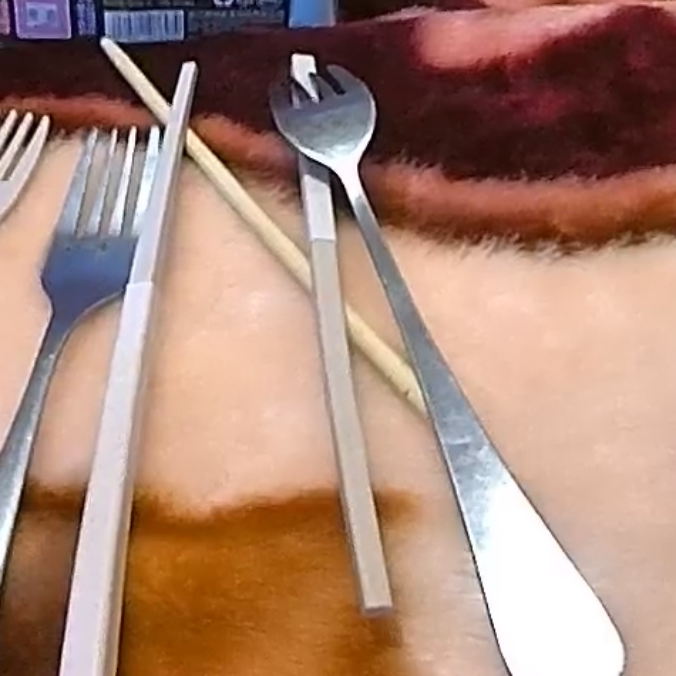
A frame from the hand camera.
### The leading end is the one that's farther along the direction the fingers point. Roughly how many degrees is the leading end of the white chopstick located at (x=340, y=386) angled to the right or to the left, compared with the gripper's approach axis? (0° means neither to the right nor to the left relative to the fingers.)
5° left

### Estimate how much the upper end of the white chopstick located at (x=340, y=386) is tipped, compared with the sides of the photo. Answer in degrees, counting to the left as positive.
8

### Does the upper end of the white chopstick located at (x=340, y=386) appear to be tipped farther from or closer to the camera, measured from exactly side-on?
farther

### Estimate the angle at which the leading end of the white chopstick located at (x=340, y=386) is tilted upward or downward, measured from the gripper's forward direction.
0°

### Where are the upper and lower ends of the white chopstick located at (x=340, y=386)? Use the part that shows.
(x=309, y=152) and (x=374, y=615)

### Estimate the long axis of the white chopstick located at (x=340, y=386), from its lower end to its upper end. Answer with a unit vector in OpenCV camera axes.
[-0.09, -0.69, 0.72]

